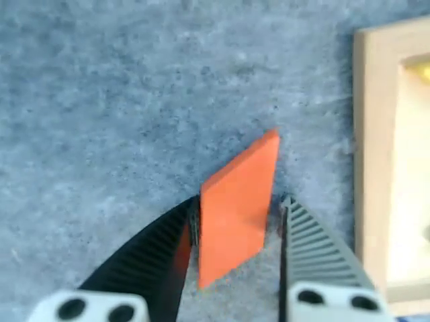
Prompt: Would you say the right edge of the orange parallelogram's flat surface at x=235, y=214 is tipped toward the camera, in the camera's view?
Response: no

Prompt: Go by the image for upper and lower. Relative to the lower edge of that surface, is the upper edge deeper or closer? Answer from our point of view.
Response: closer

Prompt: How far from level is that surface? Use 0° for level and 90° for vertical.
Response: 8 degrees

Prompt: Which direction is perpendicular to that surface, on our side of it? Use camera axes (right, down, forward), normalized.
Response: (0.10, 0.47, -0.88)

